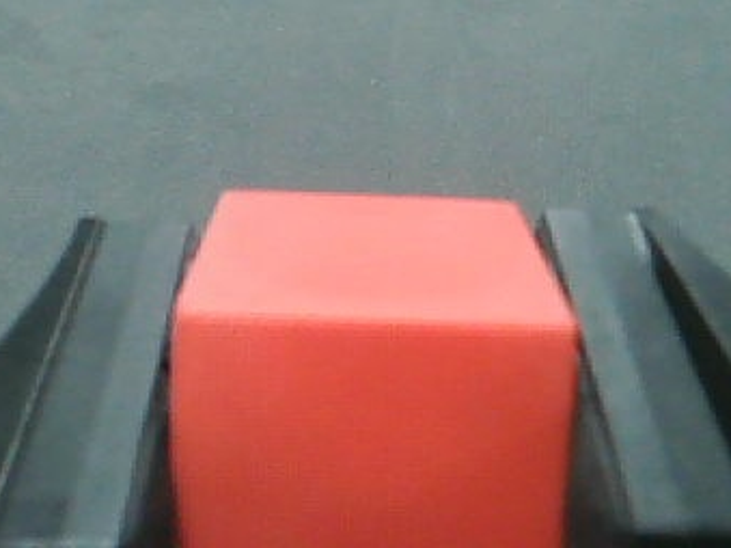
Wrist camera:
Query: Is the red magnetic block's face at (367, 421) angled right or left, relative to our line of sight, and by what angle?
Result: 0 degrees
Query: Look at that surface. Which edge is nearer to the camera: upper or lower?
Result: The upper edge
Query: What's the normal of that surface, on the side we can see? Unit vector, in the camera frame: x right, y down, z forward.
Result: [0.00, 0.38, -0.92]
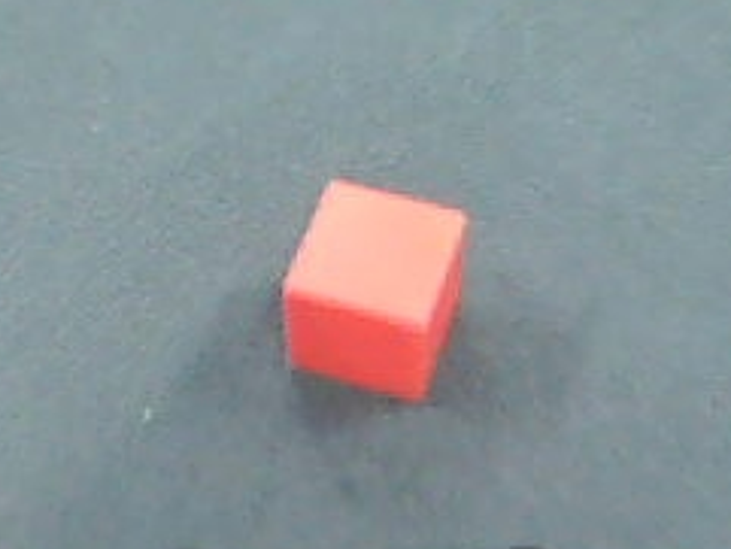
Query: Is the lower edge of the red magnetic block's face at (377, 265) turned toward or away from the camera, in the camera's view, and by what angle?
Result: Toward the camera by 40 degrees
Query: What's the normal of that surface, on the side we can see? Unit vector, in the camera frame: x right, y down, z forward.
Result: [0.02, -0.64, -0.77]
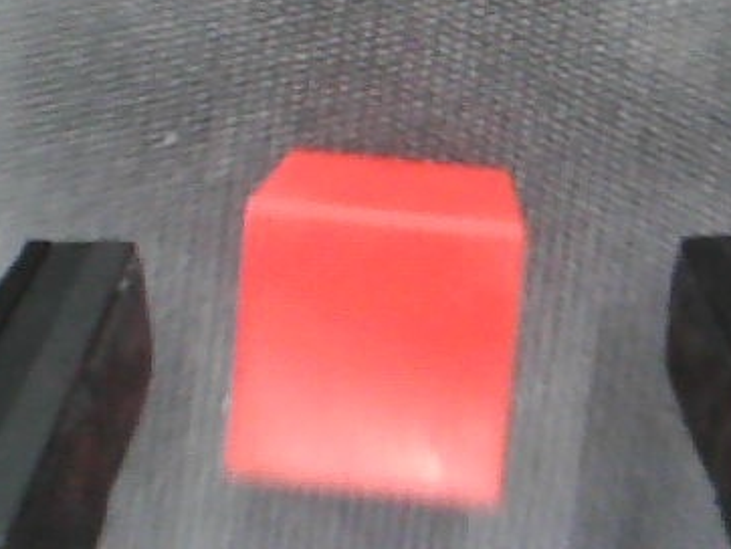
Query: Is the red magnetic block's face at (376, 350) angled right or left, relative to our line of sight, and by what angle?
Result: Left by 3 degrees
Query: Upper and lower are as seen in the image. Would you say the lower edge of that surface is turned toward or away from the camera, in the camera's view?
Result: Away from the camera
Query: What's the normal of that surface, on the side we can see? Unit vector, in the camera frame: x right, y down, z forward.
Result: [-0.05, 0.26, -0.97]
